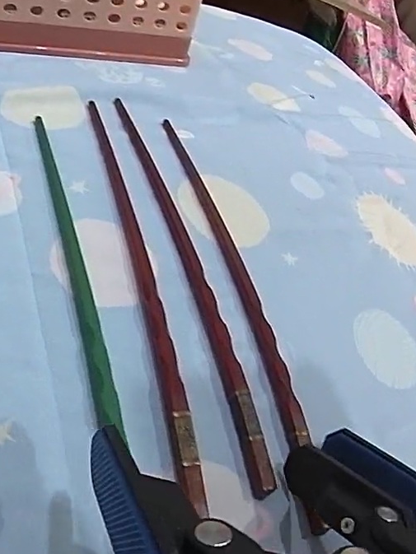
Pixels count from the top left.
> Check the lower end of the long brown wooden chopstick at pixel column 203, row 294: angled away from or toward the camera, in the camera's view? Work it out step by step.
Ends: lower column 267, row 496; upper column 115, row 99
Axis, upper to lower (right, down, forward): x=0.32, y=0.76, z=-0.56
Result: Toward the camera
